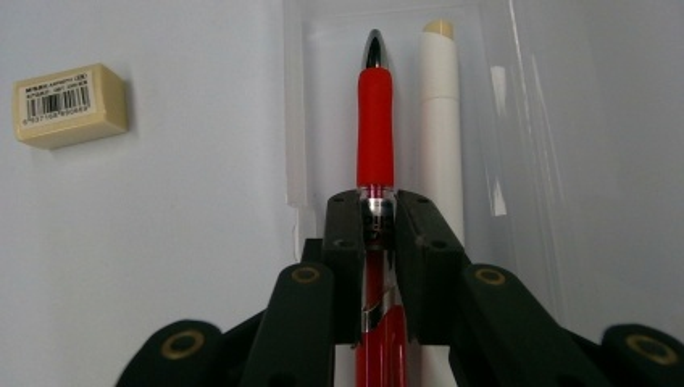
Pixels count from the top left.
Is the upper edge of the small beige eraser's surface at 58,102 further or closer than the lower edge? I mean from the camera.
further
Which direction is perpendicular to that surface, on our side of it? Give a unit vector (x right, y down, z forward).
x=-0.06, y=-0.13, z=-0.99
